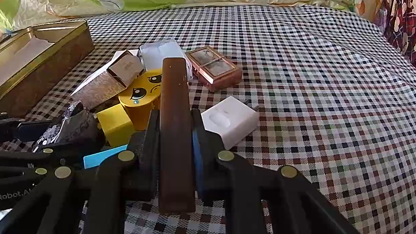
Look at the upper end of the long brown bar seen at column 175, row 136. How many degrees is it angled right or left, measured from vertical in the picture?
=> left by 2°
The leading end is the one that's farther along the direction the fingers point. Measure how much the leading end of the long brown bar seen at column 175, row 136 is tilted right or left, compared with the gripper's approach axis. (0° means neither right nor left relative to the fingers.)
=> left by 2°
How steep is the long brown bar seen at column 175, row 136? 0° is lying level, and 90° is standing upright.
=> 11°
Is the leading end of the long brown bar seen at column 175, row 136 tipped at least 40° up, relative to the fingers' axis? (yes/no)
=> no
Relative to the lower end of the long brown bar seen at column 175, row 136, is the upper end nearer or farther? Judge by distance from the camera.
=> farther
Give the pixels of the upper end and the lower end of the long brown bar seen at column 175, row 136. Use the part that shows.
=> column 171, row 57 and column 178, row 213
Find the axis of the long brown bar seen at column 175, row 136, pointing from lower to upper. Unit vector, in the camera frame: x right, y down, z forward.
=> x=-0.14, y=-0.83, z=0.53
